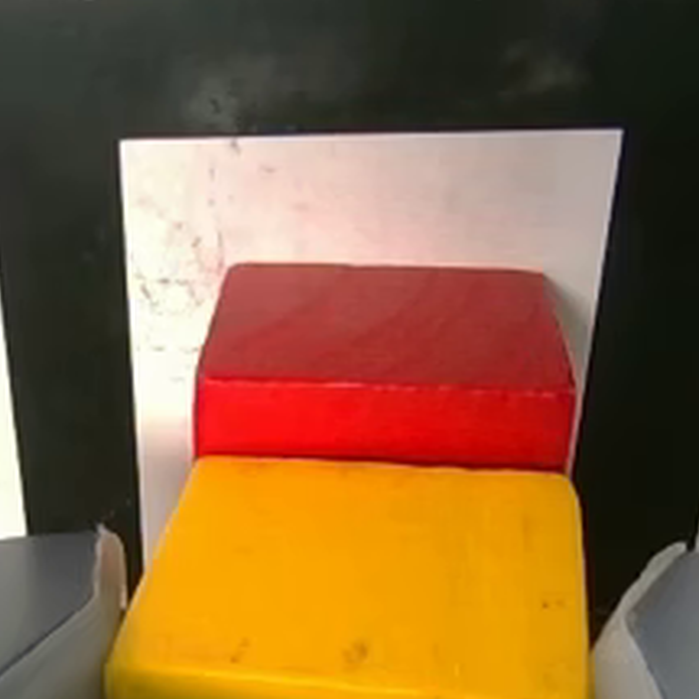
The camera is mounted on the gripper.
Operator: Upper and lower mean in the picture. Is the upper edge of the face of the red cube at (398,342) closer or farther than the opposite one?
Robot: farther
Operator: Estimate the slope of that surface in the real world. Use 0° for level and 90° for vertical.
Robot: 90°
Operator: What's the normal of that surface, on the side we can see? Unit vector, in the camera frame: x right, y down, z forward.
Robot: [0.04, -0.93, -0.36]
